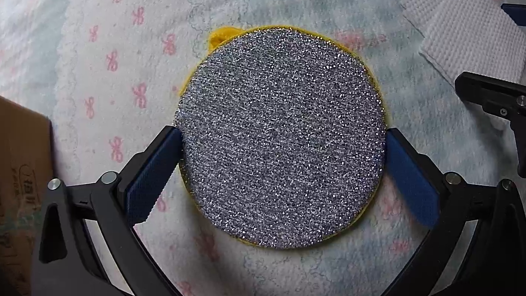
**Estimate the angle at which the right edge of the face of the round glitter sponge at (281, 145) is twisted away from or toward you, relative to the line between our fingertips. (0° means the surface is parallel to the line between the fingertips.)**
2 degrees toward me

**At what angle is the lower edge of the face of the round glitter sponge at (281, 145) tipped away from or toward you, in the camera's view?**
2 degrees away from me

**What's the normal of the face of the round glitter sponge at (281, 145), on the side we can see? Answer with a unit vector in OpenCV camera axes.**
[-0.11, 0.04, -0.99]

